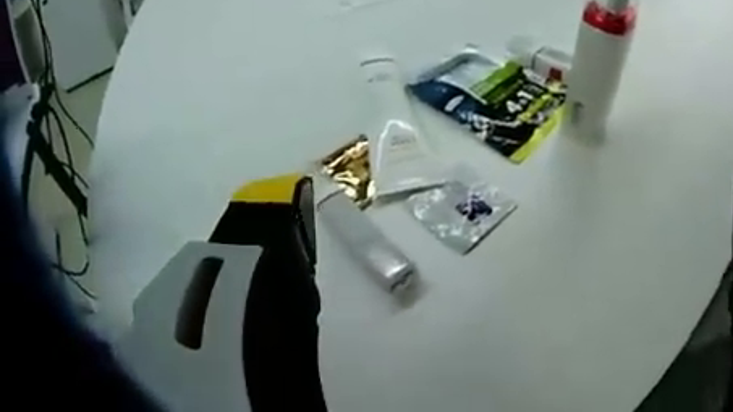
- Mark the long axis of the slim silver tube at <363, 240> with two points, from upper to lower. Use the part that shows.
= <323, 194> and <407, 283>
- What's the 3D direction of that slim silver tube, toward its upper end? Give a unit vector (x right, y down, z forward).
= [-0.58, -0.63, 0.51]
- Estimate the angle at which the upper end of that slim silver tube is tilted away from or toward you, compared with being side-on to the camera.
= 28 degrees away
